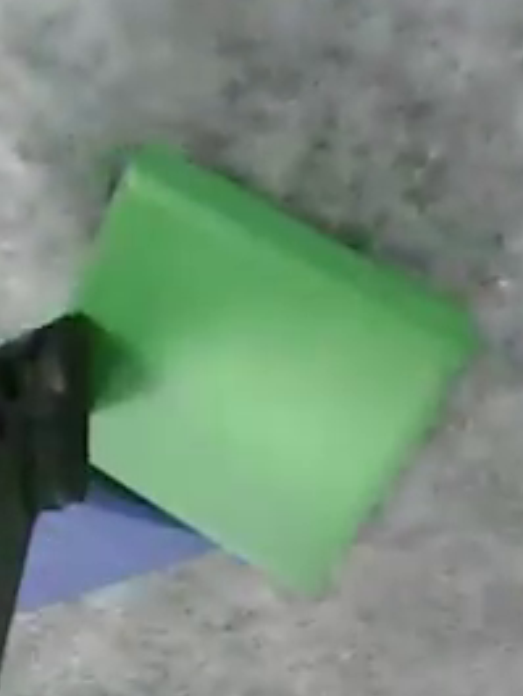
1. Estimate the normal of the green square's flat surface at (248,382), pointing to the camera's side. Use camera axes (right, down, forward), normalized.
(-0.23, 0.50, -0.83)
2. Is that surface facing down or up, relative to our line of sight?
Down.
